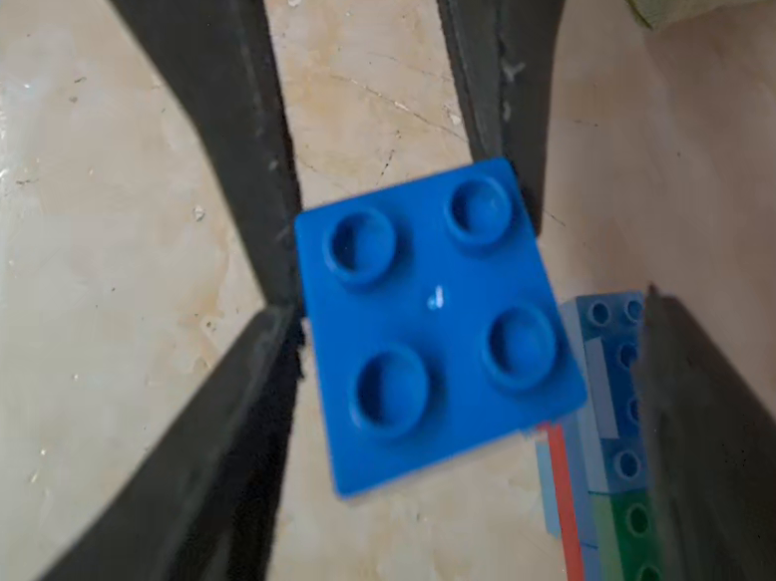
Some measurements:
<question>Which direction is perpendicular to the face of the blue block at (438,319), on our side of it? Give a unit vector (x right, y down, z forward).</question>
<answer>(0.01, -0.18, -0.98)</answer>
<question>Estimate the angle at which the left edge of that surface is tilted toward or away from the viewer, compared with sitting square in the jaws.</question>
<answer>toward by 6 degrees</answer>
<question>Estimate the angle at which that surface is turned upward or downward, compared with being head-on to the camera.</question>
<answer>up by 9 degrees</answer>
